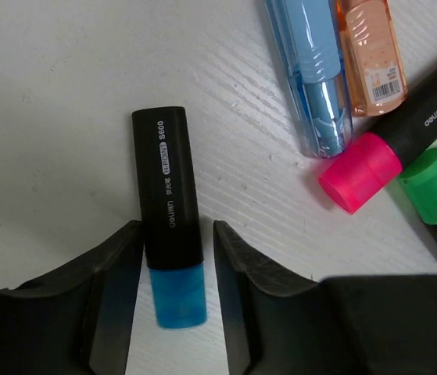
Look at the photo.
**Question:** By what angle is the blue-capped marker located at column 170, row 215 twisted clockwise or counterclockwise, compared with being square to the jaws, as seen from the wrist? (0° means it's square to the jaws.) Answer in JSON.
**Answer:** {"direction": "counterclockwise", "degrees": 6}

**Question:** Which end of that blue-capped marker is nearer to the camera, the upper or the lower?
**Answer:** upper

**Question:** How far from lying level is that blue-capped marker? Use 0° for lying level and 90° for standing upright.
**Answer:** 2 degrees

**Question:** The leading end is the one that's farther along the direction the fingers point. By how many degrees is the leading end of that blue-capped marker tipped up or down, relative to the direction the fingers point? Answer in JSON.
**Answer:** {"direction": "up", "degrees": 49}

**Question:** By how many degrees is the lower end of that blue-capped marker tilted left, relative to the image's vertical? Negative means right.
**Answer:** -6

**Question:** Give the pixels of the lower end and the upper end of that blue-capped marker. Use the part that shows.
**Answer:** column 181, row 328 and column 159, row 108

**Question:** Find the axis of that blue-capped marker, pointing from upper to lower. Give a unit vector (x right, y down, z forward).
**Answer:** (0.07, 0.98, 0.16)

